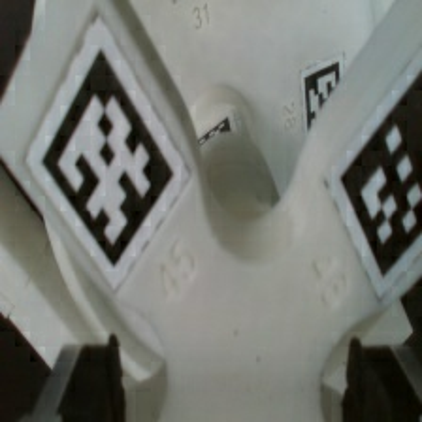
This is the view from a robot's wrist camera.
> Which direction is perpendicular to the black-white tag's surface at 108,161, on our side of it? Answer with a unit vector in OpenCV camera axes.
(0.02, 0.43, -0.90)
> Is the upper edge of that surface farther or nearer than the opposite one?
Nearer.
